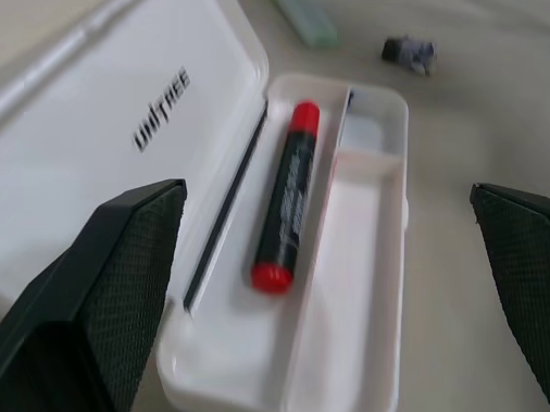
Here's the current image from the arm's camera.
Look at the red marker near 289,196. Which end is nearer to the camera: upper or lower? The lower end
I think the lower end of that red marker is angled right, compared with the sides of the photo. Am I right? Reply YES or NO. NO
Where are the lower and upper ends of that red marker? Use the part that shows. 271,293 and 307,101
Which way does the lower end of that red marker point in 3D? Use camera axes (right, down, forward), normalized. [-0.16, 0.77, -0.62]
